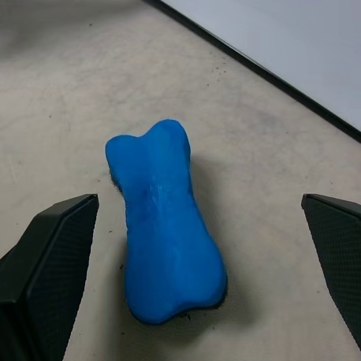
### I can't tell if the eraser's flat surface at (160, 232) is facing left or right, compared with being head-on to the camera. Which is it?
left

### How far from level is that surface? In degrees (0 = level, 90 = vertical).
17 deg

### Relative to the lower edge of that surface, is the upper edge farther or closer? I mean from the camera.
farther

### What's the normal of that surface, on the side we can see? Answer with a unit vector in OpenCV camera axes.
x=-0.24, y=-0.47, z=-0.85

